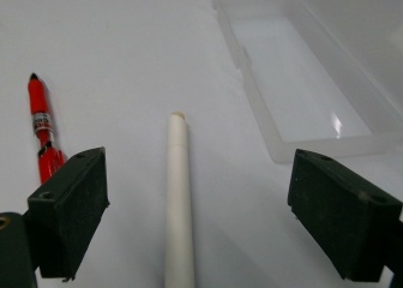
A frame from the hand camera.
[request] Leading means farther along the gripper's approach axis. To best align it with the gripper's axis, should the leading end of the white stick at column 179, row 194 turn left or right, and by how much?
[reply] 0°.
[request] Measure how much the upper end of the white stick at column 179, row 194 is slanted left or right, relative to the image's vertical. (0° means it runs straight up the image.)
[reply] 1° left.
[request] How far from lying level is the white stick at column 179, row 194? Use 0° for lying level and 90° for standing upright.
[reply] 3°.
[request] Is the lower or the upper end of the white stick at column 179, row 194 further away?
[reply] The upper end.
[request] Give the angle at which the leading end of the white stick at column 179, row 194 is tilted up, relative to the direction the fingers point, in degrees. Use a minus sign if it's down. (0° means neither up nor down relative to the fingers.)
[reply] 31
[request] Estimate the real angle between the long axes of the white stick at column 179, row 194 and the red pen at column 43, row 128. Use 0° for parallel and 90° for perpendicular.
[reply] 25°.
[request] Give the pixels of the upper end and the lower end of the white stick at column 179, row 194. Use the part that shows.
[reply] column 177, row 112 and column 180, row 287
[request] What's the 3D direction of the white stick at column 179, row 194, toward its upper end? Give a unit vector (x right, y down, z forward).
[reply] (-0.07, -0.76, 0.65)
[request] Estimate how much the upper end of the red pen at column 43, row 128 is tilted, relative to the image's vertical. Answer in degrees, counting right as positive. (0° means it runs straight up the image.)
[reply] -11
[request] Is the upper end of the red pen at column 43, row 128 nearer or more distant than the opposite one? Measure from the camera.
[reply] More distant.
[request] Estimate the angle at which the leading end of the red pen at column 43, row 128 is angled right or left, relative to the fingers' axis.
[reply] 29° left.
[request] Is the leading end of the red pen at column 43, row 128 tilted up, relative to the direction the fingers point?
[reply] Yes.
